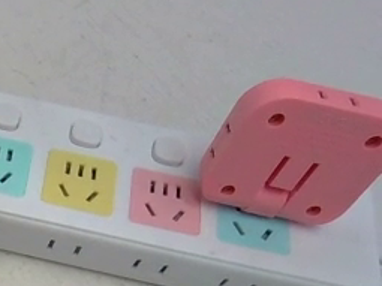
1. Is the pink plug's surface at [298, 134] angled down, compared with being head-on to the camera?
Yes
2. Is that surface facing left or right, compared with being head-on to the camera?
Right
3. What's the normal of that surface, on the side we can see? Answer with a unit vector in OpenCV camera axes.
[0.10, 0.53, -0.84]
